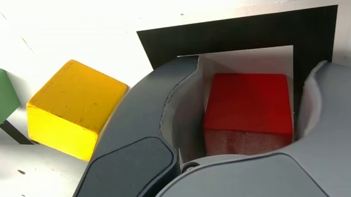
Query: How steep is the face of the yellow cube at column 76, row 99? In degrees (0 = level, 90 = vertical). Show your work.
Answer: Normal (right, down, forward): x=0.36, y=-0.56, z=-0.75
Up: x=-0.26, y=0.70, z=-0.66
Result: 90°.
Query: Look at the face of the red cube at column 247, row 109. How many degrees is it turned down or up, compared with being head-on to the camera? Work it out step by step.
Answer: Normal (right, down, forward): x=-0.21, y=-0.69, z=-0.70
Result: Up by 41°.
